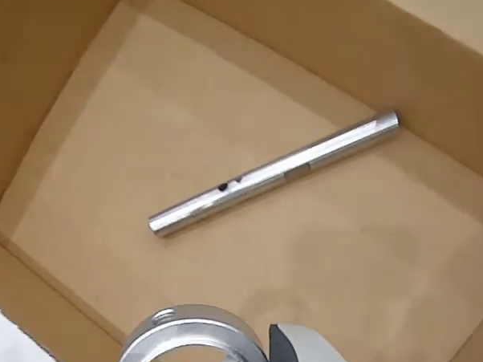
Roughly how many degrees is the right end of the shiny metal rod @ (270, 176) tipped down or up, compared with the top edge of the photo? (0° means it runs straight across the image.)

24° up

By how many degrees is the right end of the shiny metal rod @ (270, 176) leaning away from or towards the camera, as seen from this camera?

3° towards

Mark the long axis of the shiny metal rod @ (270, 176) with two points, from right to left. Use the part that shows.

(398, 119) and (151, 230)

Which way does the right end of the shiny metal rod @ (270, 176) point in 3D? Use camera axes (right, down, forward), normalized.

[0.90, -0.41, -0.12]

